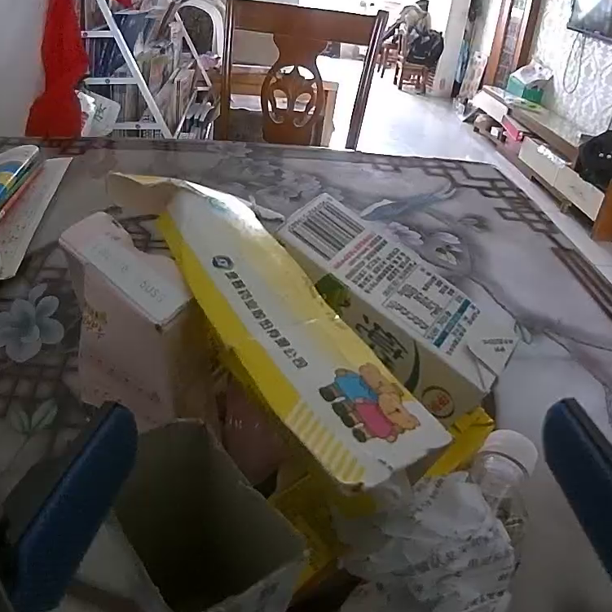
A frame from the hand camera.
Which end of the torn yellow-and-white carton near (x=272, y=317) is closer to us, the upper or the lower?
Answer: the lower end
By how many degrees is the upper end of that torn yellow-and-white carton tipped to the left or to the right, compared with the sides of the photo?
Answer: 37° to the left
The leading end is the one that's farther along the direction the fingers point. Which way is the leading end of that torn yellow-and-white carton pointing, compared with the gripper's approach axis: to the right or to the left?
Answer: to the left
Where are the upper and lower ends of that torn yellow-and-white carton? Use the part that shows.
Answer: (x=148, y=145) and (x=404, y=482)
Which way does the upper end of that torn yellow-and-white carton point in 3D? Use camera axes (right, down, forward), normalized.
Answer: [-0.55, -0.66, 0.52]
